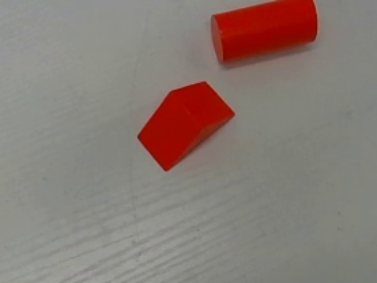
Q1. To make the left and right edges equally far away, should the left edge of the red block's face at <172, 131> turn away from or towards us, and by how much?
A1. turn it 34 degrees towards us

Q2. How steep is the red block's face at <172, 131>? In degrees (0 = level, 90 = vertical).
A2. 46 degrees

